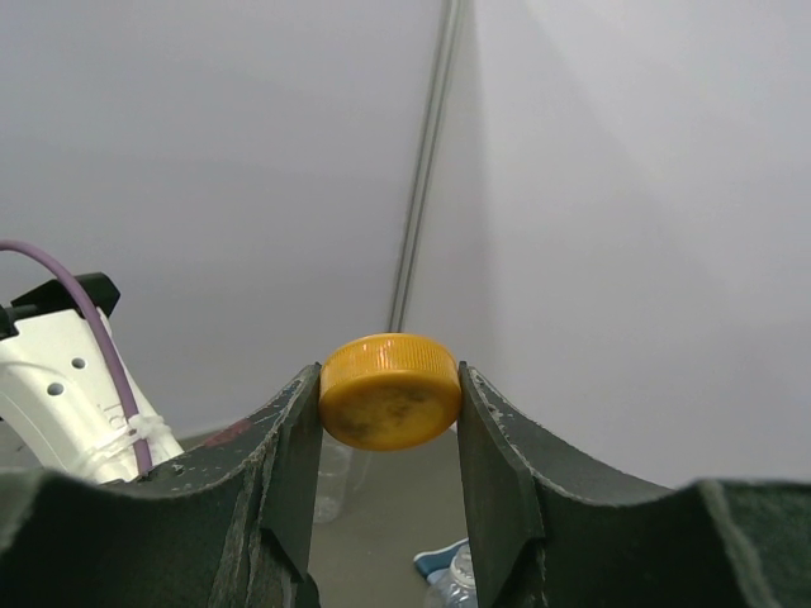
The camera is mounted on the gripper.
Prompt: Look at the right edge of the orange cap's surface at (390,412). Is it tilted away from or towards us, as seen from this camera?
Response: away

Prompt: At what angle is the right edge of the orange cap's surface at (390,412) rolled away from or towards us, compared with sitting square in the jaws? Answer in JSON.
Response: {"direction": "away", "degrees": 7}

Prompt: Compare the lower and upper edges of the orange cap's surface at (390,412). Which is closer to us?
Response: upper

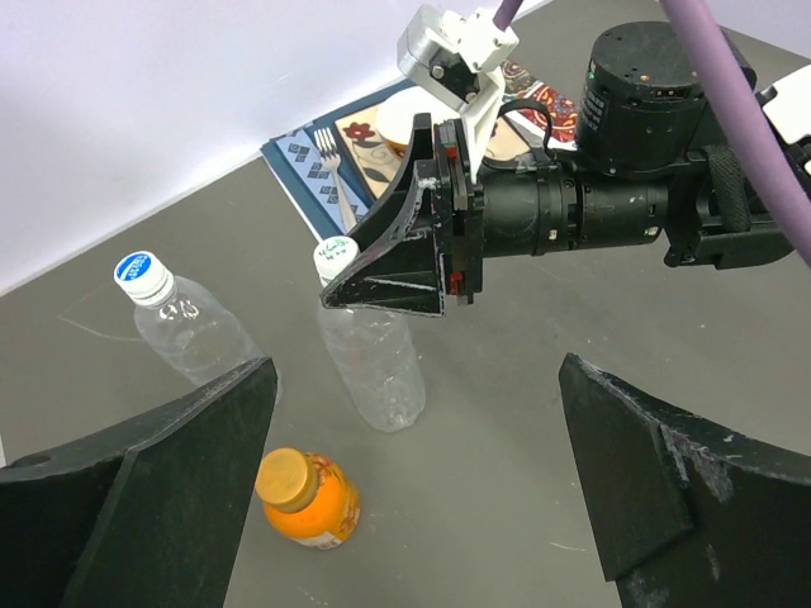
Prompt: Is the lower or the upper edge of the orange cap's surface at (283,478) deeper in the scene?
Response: upper

